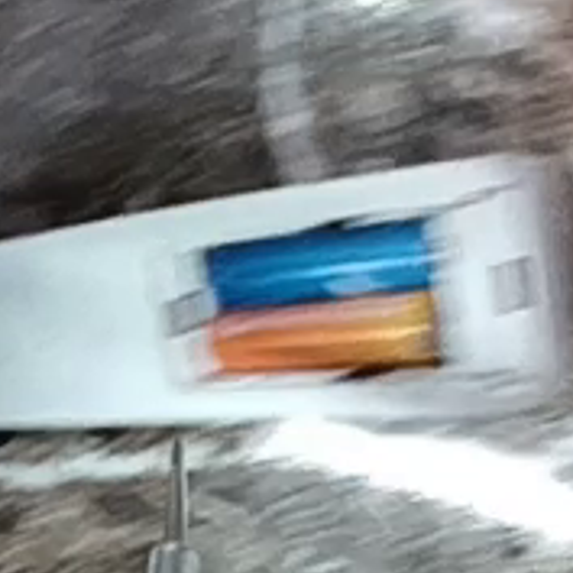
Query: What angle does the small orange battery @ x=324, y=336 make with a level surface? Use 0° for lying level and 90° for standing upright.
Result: 1 degree
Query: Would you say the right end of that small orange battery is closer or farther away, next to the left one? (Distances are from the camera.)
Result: Closer
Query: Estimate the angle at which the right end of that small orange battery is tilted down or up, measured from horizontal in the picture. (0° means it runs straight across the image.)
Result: 4 degrees up
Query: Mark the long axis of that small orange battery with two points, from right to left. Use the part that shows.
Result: x=439, y=328 and x=210, y=346
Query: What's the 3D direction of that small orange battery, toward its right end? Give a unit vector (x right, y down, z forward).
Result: (0.84, -0.10, -0.53)
